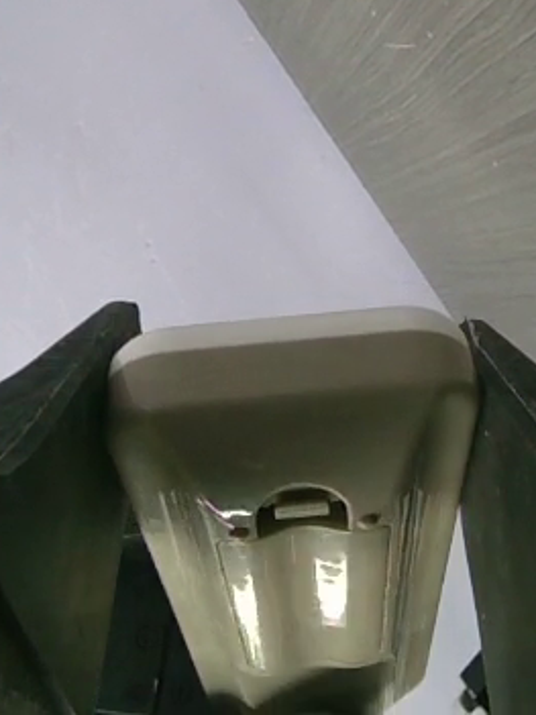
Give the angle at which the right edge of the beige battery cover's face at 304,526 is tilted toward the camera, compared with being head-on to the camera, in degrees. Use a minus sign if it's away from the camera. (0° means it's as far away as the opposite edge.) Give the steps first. Normal (right, down, forward): [-0.03, 0.71, -0.70]
Result: 0
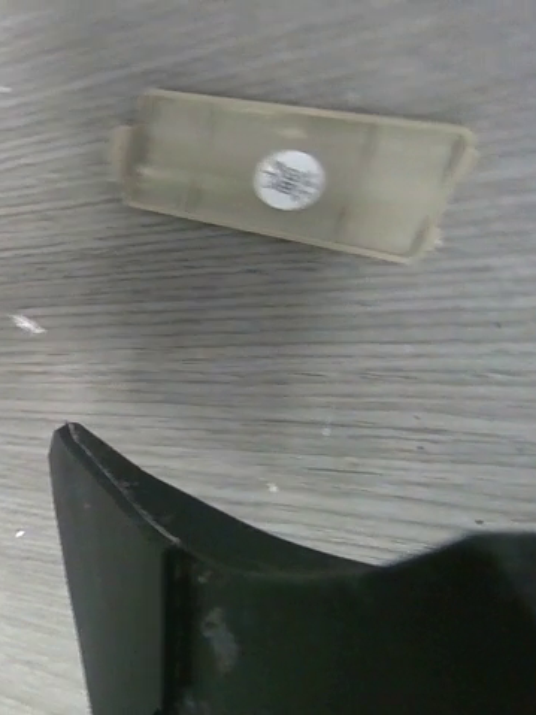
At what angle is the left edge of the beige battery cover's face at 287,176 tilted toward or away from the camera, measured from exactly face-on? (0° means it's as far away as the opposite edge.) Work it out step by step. Normal (right, down, forward): [-0.14, 0.37, -0.92]
Result: 6 degrees away from the camera
